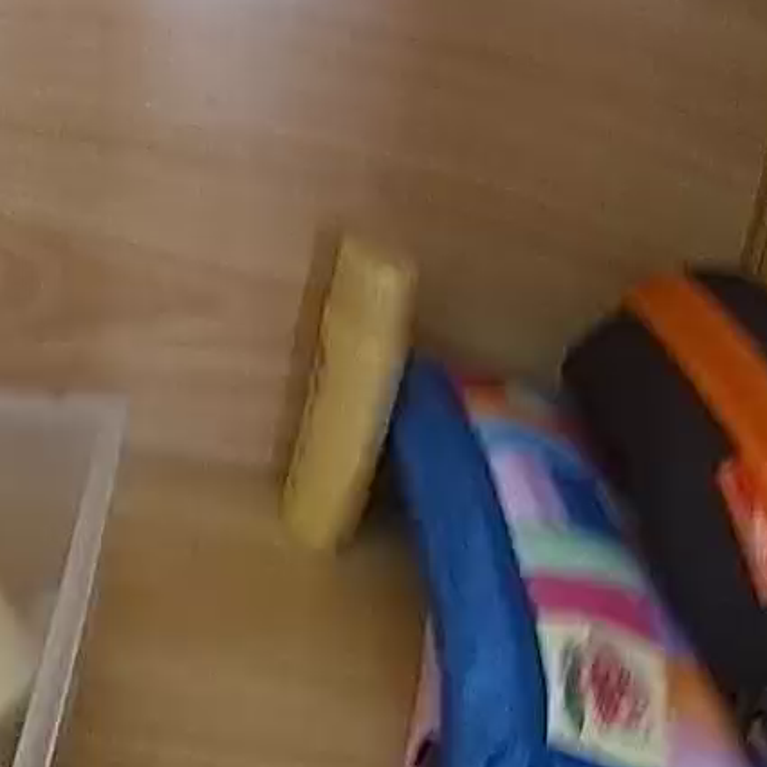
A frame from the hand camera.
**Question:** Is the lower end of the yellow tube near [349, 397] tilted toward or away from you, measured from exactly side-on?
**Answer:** away

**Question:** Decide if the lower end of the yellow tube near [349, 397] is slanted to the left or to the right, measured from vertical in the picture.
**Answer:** left

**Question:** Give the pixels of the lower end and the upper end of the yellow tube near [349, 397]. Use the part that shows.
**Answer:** [312, 549] and [378, 243]

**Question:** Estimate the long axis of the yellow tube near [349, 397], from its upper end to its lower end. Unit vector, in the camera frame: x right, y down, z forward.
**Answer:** [-0.24, 0.90, 0.37]

